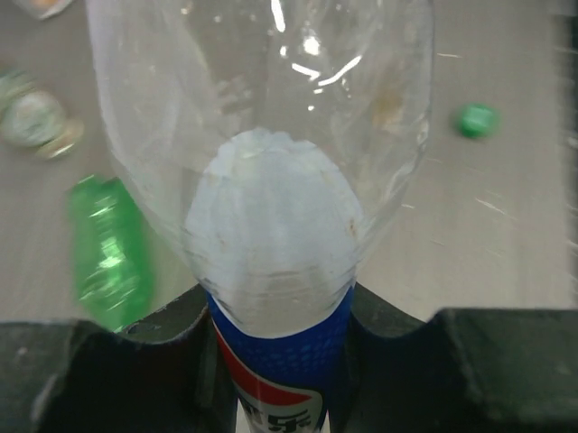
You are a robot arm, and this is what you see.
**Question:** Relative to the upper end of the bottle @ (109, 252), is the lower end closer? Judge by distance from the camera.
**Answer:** yep

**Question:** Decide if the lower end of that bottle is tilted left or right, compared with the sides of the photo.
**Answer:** right

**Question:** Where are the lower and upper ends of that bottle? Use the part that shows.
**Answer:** (123, 329) and (95, 175)

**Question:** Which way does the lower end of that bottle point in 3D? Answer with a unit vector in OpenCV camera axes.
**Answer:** x=0.30, y=0.92, z=-0.24

